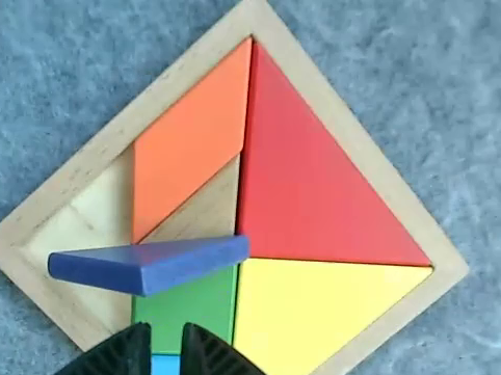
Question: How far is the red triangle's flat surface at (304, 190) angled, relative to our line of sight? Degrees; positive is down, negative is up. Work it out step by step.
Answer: Normal (right, down, forward): x=0.23, y=0.04, z=-0.97
Result: 3

